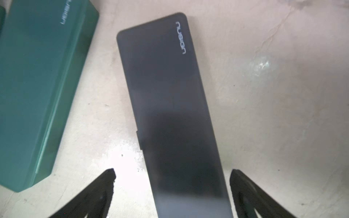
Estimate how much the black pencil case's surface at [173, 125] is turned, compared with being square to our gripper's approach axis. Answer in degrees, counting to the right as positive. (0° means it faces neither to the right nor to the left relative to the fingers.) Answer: -1
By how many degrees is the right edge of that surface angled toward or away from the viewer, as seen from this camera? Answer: toward by 1°
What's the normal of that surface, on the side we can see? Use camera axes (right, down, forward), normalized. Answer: (0.00, 0.01, -1.00)
